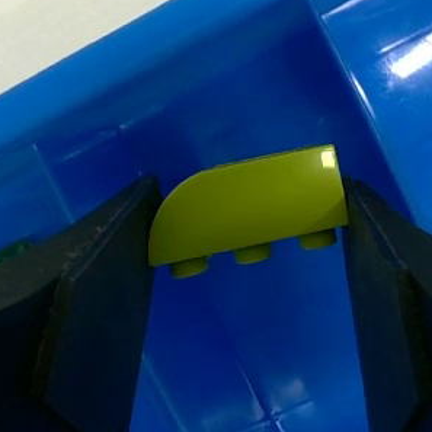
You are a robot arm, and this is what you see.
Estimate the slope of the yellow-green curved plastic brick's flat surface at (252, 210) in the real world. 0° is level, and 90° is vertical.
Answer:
15°
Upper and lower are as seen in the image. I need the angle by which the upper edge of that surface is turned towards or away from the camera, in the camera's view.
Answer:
1° away from the camera
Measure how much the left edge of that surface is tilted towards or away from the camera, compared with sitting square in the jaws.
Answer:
2° away from the camera
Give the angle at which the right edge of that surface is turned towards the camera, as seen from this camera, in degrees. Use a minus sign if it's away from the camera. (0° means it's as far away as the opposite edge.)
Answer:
4
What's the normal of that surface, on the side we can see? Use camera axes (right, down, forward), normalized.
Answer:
x=-0.13, y=-0.01, z=-0.99
